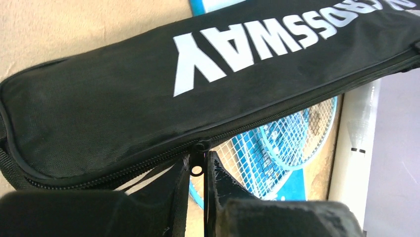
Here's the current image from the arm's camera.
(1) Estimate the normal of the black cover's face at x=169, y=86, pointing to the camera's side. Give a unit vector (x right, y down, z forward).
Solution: (0.20, -0.49, -0.85)
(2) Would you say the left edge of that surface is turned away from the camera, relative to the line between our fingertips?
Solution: No
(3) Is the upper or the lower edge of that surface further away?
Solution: Upper
